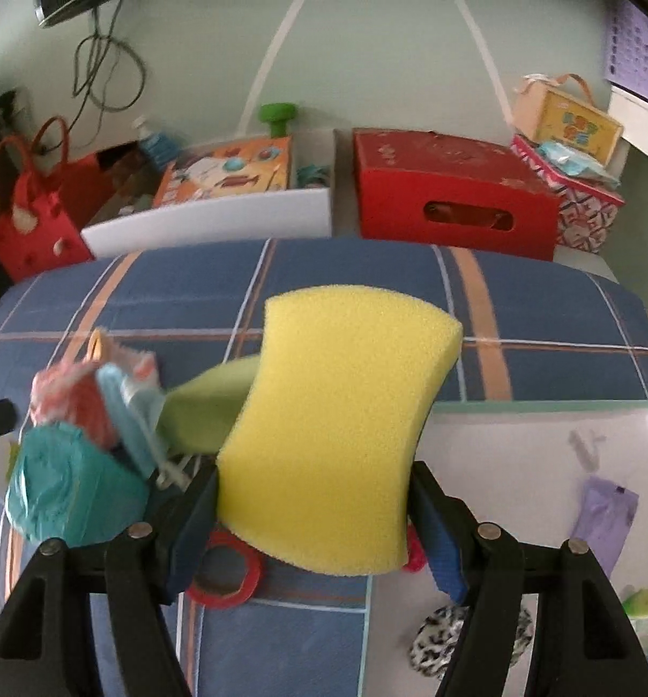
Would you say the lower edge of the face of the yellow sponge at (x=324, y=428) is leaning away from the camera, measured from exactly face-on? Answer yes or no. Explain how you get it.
Normal (right, down, forward): [-0.24, -0.39, -0.89]
Result: no
